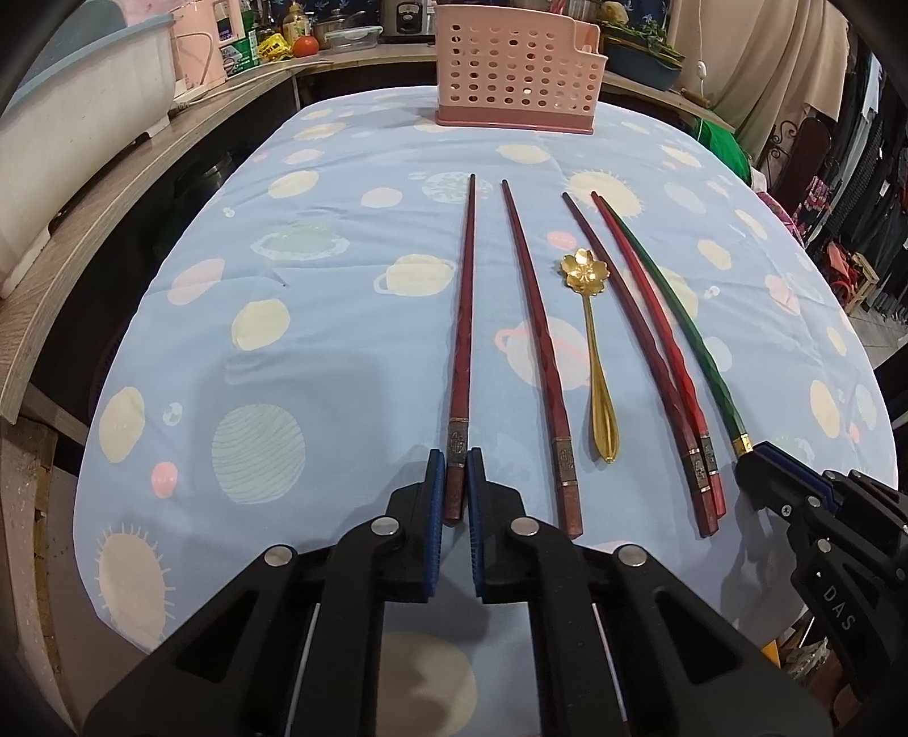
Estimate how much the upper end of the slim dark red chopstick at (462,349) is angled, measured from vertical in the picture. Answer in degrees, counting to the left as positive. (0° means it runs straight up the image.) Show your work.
Ends: upper (472,174); lower (452,524)
Result: -3
